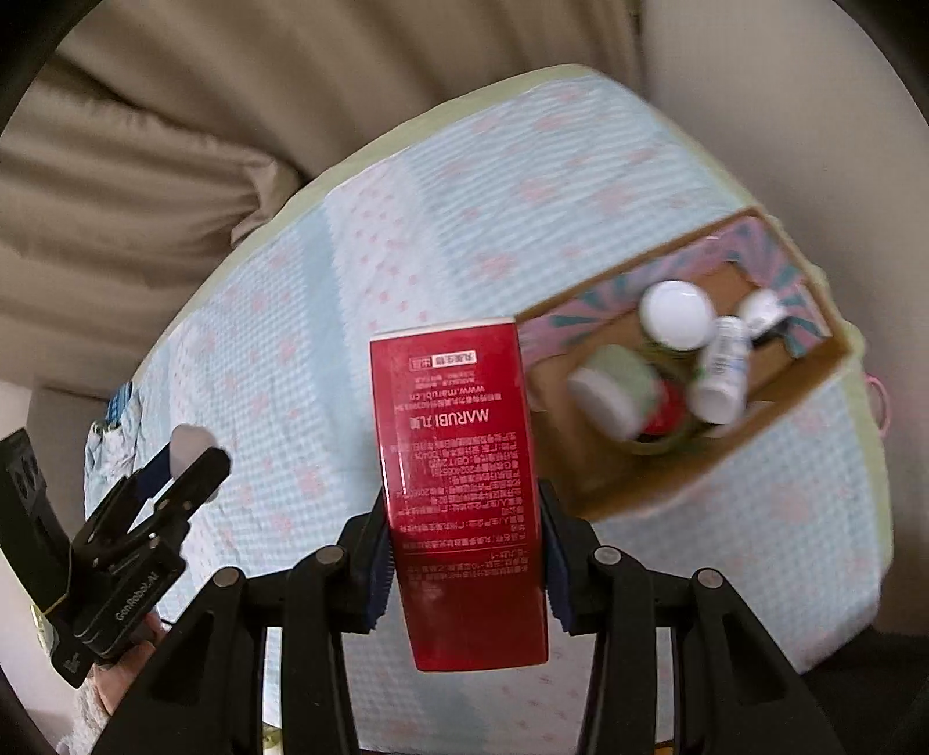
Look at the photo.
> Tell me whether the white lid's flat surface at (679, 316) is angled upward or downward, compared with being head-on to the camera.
Up.
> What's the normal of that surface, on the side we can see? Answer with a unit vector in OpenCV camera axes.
(-0.35, -0.17, -0.92)
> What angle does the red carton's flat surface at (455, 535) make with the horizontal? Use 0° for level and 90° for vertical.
17°.
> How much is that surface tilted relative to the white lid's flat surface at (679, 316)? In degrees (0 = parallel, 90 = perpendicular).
16°.
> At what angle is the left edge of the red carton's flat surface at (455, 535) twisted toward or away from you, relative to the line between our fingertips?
Away by 5°.
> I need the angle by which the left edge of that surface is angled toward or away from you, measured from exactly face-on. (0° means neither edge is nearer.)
Away by 7°.
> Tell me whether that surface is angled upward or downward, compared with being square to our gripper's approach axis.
Up.
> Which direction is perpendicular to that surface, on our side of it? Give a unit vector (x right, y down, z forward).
(-0.09, -0.14, -0.99)
